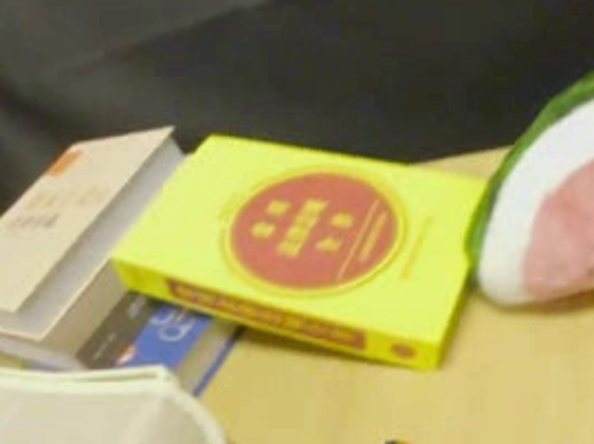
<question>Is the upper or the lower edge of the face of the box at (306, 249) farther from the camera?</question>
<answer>Upper</answer>
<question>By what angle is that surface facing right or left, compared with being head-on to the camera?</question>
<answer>10° left</answer>
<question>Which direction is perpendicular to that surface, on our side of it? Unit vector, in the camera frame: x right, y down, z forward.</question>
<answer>x=-0.15, y=-0.64, z=-0.75</answer>
